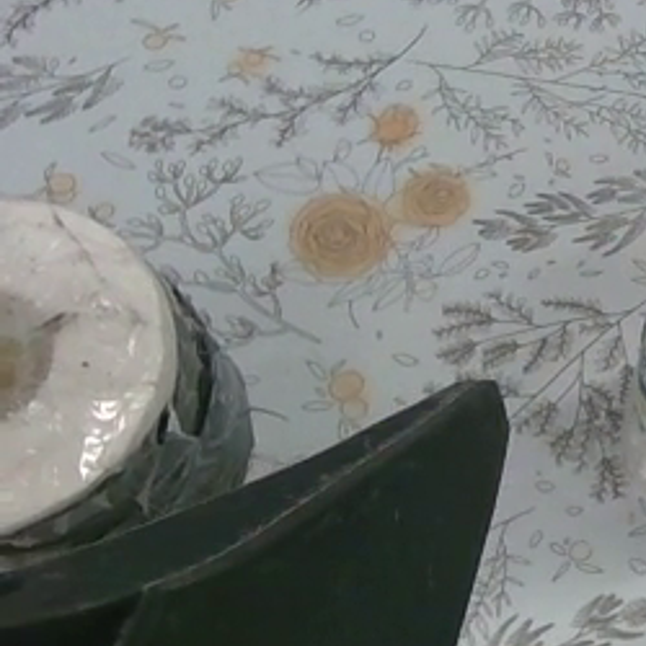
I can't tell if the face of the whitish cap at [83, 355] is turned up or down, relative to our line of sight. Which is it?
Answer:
Up.
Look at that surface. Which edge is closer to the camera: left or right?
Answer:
The right edge.
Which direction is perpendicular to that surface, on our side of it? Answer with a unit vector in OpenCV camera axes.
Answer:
(-0.14, -0.33, -0.93)
